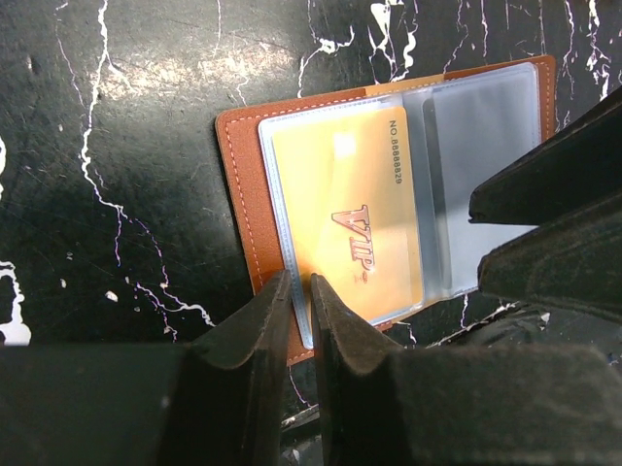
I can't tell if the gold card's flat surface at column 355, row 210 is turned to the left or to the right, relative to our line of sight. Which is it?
right

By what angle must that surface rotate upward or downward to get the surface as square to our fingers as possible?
turn it down by 37°

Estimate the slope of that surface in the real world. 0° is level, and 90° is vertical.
5°

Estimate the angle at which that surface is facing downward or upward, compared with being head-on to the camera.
down by 10°

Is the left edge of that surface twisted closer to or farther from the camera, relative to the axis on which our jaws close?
closer

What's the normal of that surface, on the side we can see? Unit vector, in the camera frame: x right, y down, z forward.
[0.34, 0.21, -0.92]

